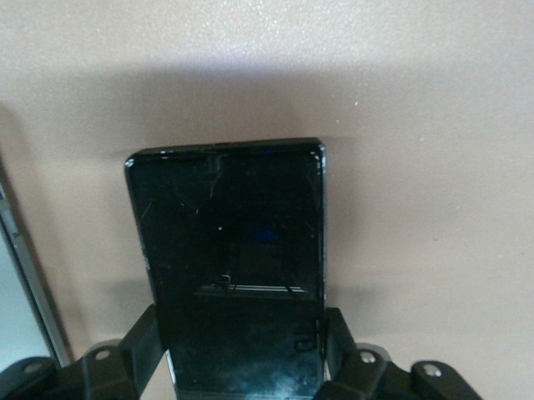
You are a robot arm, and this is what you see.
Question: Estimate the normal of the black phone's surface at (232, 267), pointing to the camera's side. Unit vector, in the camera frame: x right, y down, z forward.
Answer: x=-0.06, y=0.32, z=-0.94

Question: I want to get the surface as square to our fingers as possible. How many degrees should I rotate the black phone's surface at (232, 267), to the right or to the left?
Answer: turn it 4° right

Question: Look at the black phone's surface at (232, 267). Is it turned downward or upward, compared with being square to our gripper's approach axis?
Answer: down

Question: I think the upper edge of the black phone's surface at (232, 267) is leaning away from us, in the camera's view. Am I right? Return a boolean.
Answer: false

